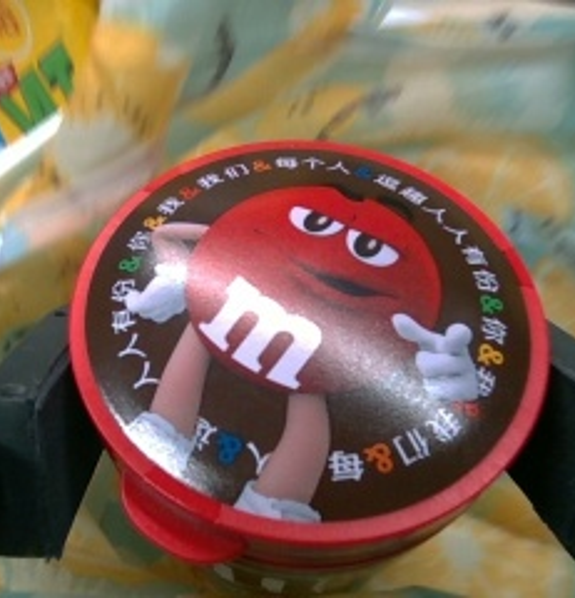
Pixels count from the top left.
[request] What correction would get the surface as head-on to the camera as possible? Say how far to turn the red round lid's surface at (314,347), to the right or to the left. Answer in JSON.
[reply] {"turn": "left", "degrees": 8}
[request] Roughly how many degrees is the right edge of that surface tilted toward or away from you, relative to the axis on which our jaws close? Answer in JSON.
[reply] {"direction": "none", "degrees": 0}
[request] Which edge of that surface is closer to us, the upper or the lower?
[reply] lower
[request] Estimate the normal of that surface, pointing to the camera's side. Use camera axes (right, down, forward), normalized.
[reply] [0.08, -0.54, -0.84]
